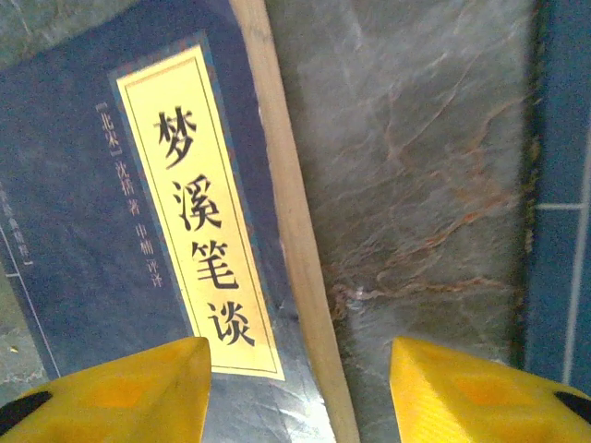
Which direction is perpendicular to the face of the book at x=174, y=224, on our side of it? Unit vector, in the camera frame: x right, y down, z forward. (-0.37, 0.29, -0.88)
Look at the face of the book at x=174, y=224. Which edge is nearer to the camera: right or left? Right.
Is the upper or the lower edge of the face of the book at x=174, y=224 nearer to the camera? Upper.
